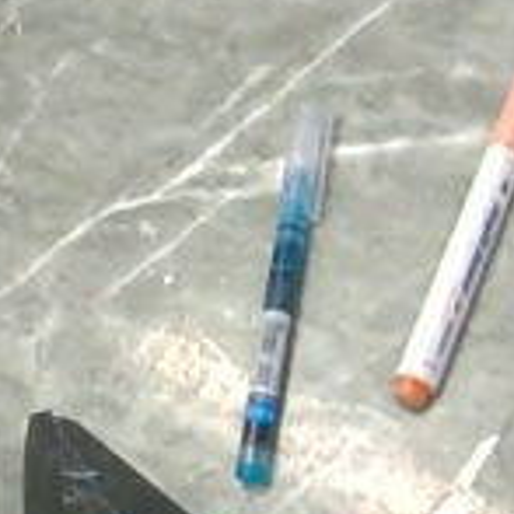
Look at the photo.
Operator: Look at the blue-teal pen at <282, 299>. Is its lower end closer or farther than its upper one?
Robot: Closer.
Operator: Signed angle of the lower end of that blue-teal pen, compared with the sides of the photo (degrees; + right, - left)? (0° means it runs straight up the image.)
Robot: -10
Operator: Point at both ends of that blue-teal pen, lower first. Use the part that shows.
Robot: <250, 487> and <315, 109>
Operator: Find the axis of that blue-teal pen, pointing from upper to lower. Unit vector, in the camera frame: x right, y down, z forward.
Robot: x=-0.15, y=0.90, z=-0.40
